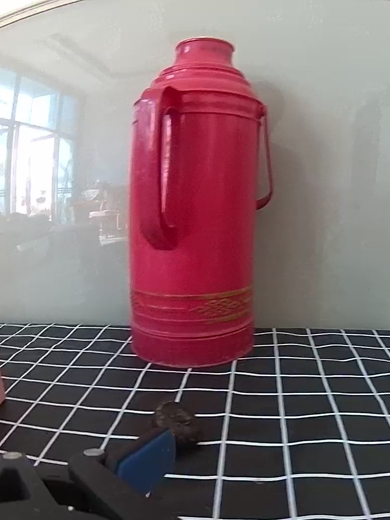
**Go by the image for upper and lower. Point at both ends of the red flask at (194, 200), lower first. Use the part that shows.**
(191, 366) and (212, 38)

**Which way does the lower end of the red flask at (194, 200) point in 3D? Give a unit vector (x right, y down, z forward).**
x=-0.02, y=0.98, z=0.19

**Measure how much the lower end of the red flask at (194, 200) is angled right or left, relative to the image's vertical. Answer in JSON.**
{"direction": "left", "degrees": 4}

